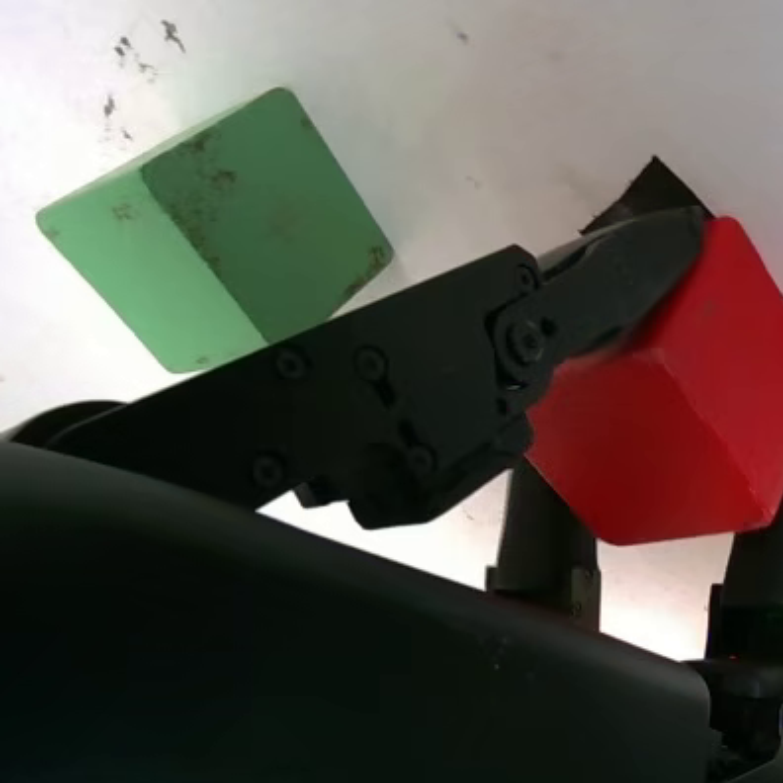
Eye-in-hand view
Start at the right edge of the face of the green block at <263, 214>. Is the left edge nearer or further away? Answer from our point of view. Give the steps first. Normal (right, down, forward): [0.67, -0.10, -0.74]
Result: Nearer
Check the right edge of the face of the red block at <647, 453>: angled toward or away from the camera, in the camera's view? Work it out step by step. Normal (right, down, forward): [-0.48, 0.60, -0.64]
Result: Toward
